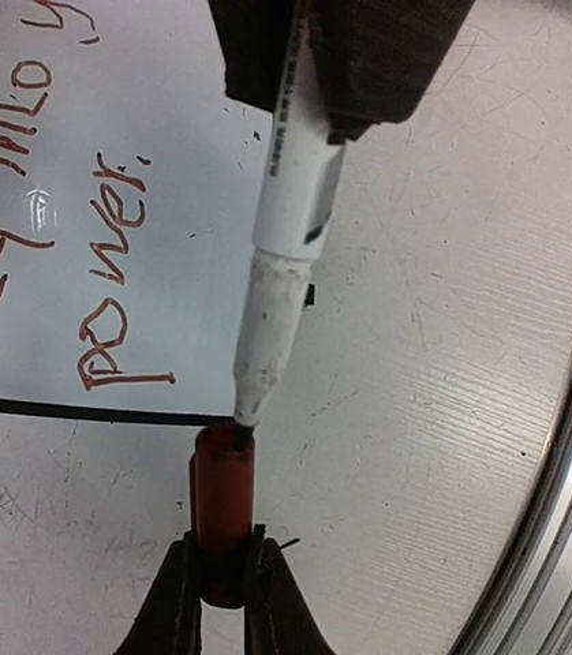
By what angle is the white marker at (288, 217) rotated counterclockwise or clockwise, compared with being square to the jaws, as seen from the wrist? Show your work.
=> Ends: upper (315, 5); lower (255, 428)
Axis, lower to upper (right, down, forward): [0.15, -0.90, -0.42]
Fingers: [-0.11, -0.44, 0.89]
Result: clockwise by 6°
